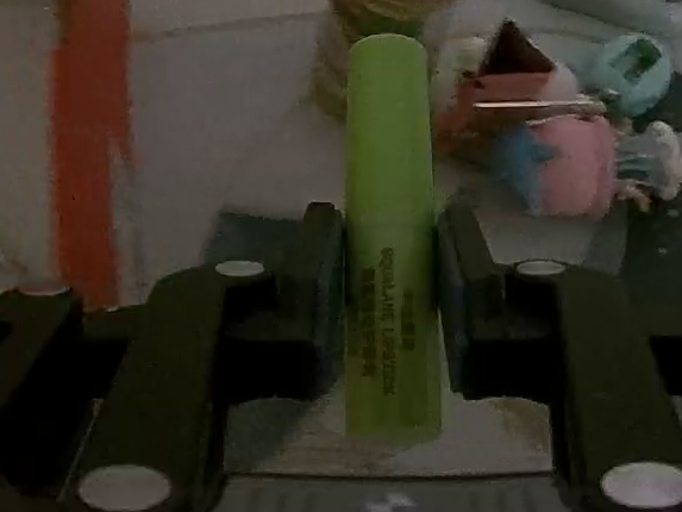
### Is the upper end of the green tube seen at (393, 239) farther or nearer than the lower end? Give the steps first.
Ends: upper (387, 33); lower (399, 445)
Axis, lower to upper (right, down, forward): (0.01, -0.90, 0.43)
Result: farther

